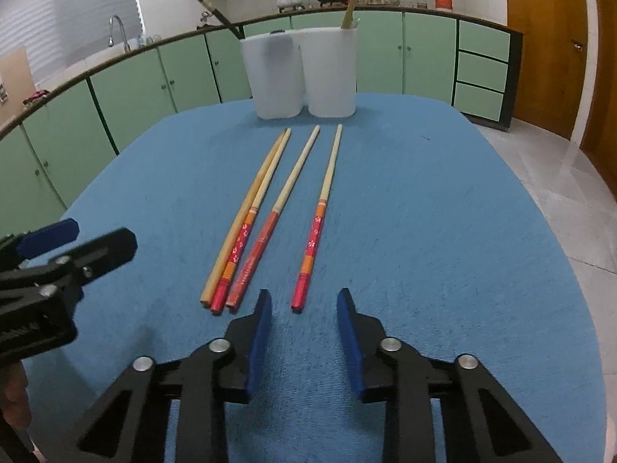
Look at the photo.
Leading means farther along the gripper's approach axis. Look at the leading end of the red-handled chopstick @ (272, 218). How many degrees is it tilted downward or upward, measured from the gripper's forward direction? 31° upward
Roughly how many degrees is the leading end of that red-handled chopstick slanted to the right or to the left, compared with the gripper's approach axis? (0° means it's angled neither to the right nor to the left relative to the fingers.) 16° to the right
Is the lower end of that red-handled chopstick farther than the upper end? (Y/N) N
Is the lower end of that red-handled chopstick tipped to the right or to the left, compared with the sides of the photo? to the left
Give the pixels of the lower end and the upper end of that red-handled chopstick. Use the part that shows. (229, 311) and (319, 126)
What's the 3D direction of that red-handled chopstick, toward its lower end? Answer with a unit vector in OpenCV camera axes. (-0.23, 0.70, -0.68)
